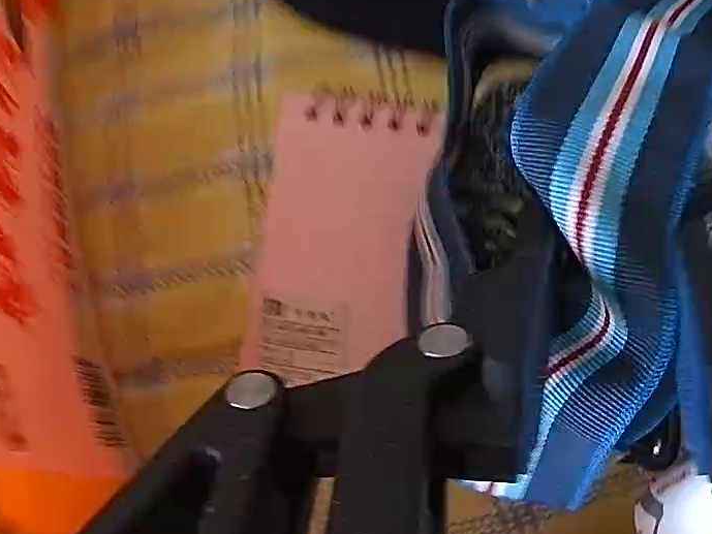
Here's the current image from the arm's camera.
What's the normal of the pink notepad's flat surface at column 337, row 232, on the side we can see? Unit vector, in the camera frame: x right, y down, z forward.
x=-0.19, y=-0.14, z=-0.97
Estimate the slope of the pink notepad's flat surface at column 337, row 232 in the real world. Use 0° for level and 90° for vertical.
2 deg
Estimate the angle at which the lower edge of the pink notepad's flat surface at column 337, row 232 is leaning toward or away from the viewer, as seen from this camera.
toward by 11 deg
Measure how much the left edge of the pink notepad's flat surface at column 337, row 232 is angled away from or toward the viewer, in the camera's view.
away by 12 deg
